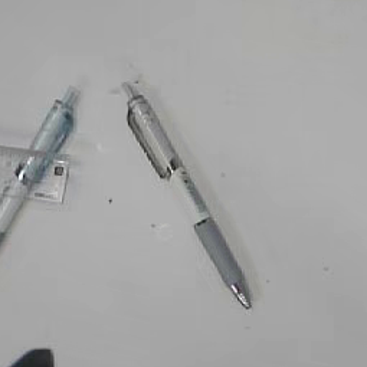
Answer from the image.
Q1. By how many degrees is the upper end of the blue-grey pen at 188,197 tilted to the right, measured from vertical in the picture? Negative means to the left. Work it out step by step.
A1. Ends: upper 122,84; lower 252,306
Result: -30

